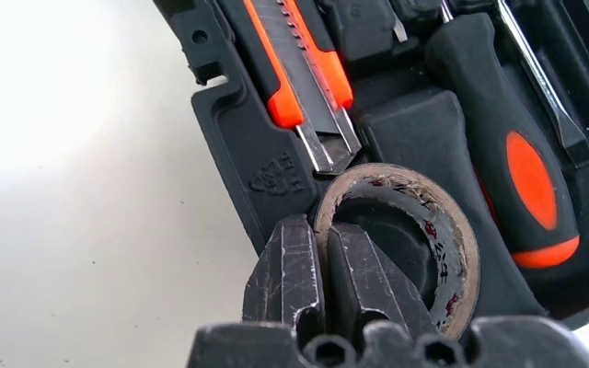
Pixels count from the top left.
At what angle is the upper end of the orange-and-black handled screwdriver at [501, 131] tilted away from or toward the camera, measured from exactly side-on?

away by 9°

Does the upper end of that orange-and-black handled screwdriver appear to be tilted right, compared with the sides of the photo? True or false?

false

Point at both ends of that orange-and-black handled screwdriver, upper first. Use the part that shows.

[442, 1] and [561, 263]

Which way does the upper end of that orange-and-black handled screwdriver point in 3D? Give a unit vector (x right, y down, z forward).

[-0.33, -0.92, 0.22]

